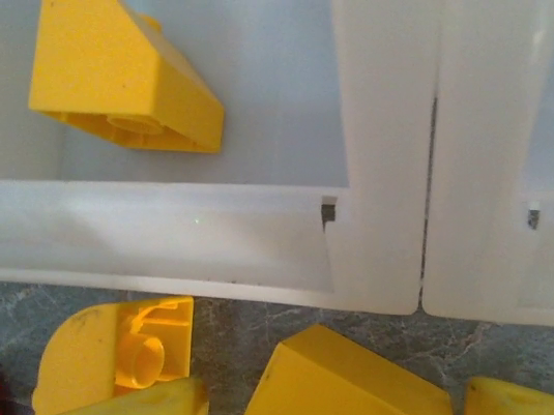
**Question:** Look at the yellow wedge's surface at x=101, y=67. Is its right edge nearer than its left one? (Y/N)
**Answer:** Y

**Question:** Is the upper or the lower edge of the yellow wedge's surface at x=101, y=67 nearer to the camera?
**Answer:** Lower.

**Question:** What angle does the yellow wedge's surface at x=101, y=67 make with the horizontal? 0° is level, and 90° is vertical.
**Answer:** 2°.

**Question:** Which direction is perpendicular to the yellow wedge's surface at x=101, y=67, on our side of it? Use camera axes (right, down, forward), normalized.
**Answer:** [-0.31, -0.12, -0.94]

